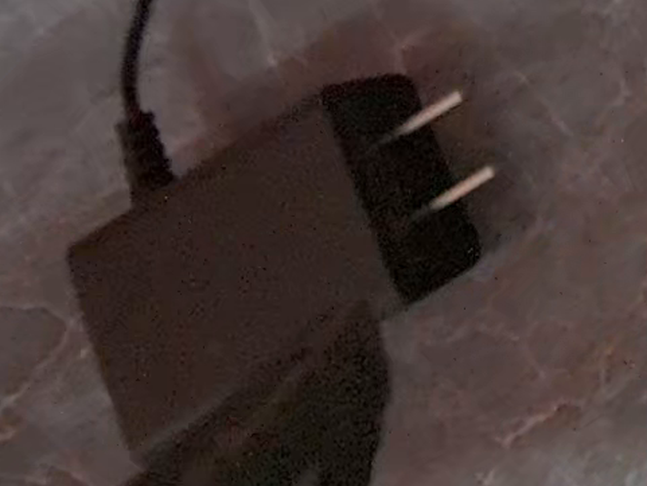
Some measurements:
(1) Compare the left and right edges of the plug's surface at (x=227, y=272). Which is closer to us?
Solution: The right edge.
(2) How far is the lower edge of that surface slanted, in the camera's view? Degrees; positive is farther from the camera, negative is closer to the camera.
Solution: 14
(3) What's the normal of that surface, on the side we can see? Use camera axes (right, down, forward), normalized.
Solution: [-0.55, 0.18, -0.81]
